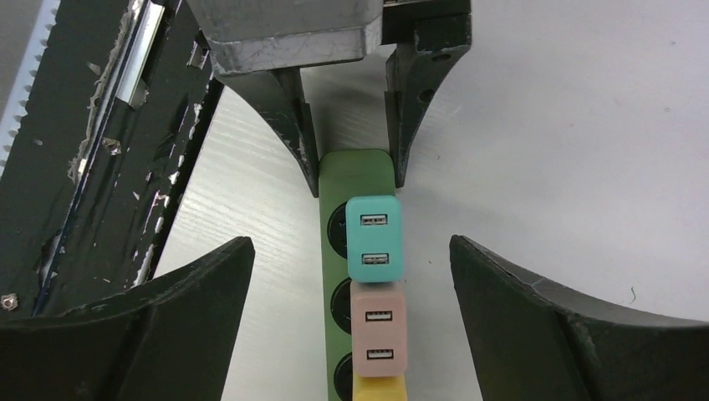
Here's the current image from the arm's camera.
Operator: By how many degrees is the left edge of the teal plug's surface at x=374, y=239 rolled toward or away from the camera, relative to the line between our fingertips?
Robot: 2° away from the camera
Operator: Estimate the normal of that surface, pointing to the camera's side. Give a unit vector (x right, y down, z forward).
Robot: [-0.04, 0.01, -1.00]
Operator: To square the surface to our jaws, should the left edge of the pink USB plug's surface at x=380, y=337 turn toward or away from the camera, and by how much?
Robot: Turn it 1° toward the camera
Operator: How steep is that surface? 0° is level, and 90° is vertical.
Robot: 1°
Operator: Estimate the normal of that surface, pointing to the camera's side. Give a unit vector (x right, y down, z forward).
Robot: [-0.01, 0.00, -1.00]
